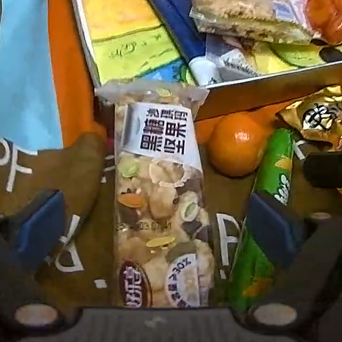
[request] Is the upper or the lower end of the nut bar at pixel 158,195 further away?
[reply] Upper
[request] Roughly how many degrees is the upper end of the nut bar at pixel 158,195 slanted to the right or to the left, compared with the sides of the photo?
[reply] Left by 4°
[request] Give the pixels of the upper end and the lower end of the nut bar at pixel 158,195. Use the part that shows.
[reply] 149,79 and 167,311
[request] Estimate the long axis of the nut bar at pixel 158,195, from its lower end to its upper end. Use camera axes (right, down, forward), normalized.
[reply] (-0.08, -0.81, 0.57)
